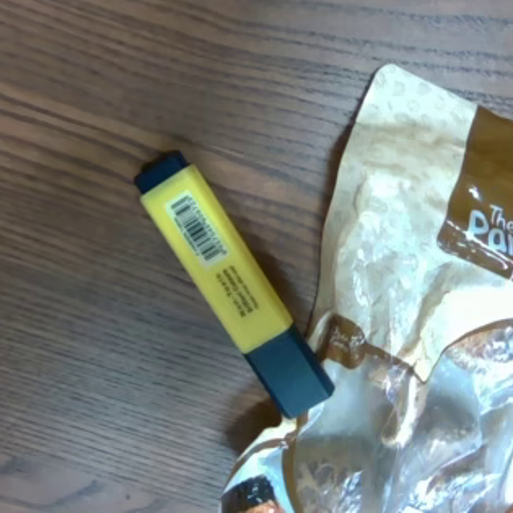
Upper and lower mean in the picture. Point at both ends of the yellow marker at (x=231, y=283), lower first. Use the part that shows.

(x=310, y=409) and (x=155, y=161)

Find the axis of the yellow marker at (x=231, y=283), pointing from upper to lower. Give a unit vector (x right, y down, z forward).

x=0.52, y=0.84, z=0.13

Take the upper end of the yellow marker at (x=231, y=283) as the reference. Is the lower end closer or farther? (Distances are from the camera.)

farther

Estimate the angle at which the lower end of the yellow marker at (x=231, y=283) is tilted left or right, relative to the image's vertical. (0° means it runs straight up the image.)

right by 32 deg

